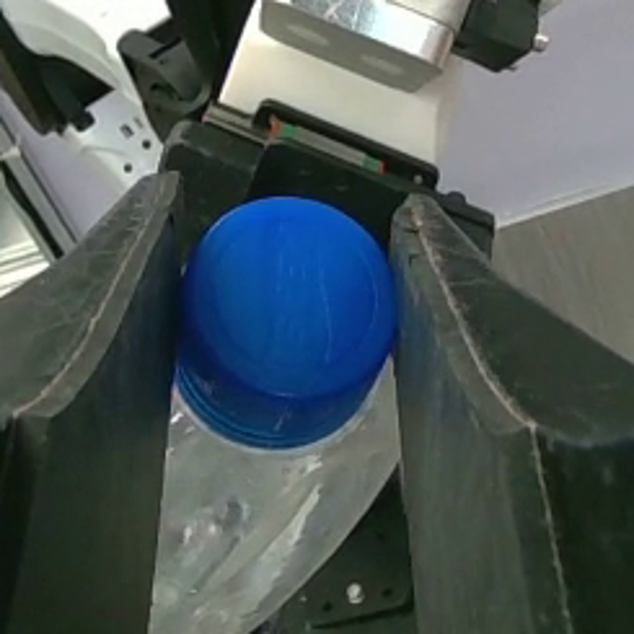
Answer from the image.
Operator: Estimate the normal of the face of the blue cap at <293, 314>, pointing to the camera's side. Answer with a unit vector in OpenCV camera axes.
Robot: [0.14, -0.28, -0.95]
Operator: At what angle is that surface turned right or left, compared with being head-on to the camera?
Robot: 7° right.
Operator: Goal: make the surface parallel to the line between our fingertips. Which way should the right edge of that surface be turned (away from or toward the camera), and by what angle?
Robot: Turn it 7° toward the camera.
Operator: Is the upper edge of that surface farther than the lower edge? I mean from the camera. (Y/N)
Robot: Y
